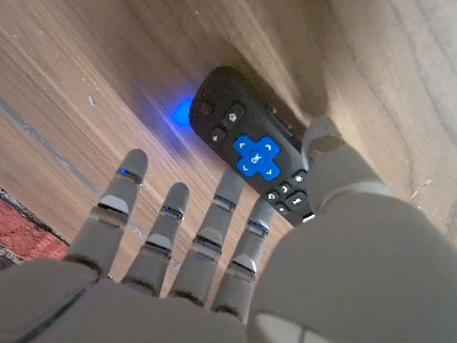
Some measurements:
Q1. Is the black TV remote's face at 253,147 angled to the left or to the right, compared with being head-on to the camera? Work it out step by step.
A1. Normal (right, down, forward): x=-0.24, y=0.53, z=-0.81
Result: left

